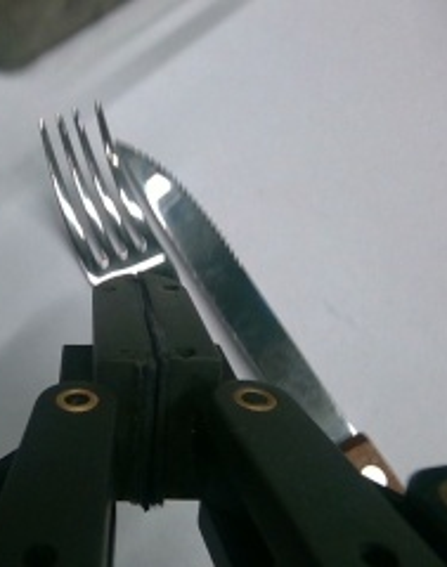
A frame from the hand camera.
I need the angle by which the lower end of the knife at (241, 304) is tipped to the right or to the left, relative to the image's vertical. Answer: 37° to the right.
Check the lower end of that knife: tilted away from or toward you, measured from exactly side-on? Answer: Toward me.
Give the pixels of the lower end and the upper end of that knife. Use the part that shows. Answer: (383, 496) and (118, 141)
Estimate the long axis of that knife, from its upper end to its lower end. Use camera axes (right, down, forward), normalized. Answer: (0.57, 0.78, -0.26)
